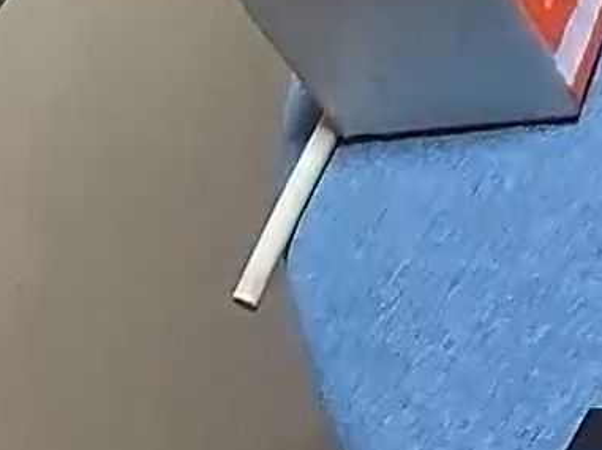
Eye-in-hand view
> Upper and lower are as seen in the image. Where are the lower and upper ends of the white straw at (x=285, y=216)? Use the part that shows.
(x=243, y=307) and (x=331, y=125)
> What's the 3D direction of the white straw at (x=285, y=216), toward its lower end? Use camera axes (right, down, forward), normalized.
(-0.42, 0.81, -0.42)
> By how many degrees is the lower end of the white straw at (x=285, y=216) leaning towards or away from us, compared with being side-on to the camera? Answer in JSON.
{"direction": "towards", "degrees": 25}
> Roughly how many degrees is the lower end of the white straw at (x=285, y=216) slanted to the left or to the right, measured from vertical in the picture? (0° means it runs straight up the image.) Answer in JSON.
{"direction": "left", "degrees": 26}
